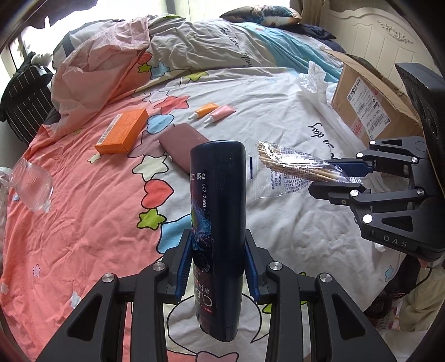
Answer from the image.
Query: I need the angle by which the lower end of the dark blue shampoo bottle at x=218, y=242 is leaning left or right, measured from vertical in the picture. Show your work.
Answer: Ends: lower x=217, y=341; upper x=218, y=141
Result: 0 degrees
